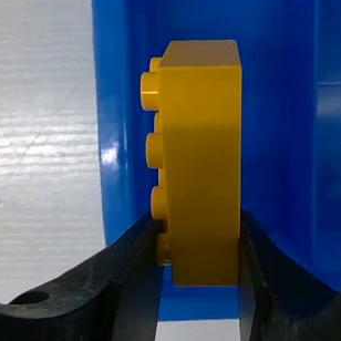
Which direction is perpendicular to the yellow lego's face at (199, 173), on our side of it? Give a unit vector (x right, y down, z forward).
x=-0.07, y=0.52, z=-0.85
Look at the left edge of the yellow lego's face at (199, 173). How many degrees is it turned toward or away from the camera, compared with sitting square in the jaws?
toward the camera by 2°
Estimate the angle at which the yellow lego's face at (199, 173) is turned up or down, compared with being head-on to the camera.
down by 32°
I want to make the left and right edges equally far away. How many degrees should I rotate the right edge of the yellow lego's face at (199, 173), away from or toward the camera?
turn it away from the camera by 1°
